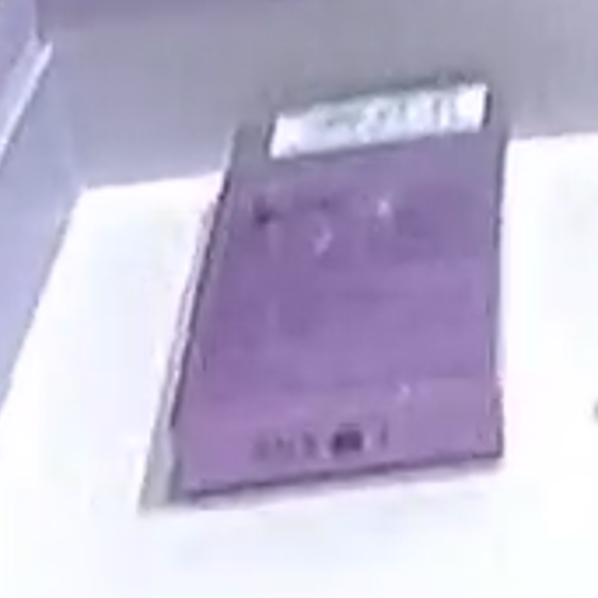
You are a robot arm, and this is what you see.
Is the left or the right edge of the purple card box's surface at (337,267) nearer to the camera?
Right

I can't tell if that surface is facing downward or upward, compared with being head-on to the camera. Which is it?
Up

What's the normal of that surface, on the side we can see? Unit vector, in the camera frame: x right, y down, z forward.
(-0.15, -0.82, -0.56)

